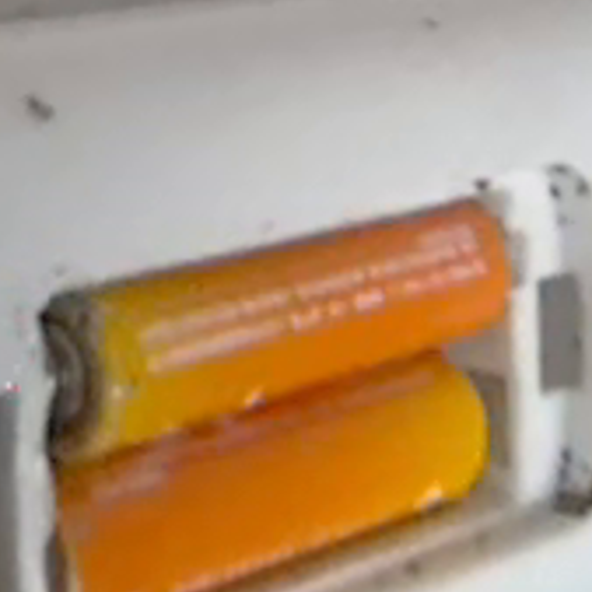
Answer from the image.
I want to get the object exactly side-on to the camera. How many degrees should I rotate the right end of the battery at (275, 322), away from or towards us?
turn it towards us by 46 degrees
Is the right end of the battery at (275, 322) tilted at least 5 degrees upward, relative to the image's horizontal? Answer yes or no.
yes
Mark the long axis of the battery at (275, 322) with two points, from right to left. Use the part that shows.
(513, 252) and (39, 392)
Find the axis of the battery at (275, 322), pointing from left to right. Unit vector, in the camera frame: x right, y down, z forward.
(0.67, -0.18, 0.72)
